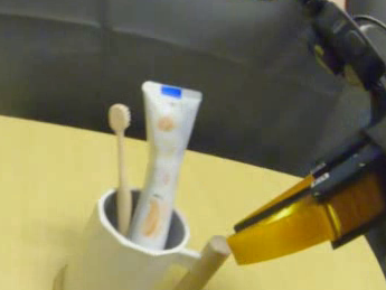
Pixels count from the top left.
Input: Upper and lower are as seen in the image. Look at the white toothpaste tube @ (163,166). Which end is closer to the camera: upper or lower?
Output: upper
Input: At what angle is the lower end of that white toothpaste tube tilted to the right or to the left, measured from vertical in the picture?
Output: 10 degrees left
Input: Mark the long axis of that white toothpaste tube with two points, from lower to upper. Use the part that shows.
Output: (144,247) and (172,84)
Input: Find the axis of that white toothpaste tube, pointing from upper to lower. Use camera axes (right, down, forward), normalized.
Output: (-0.15, 0.98, 0.10)
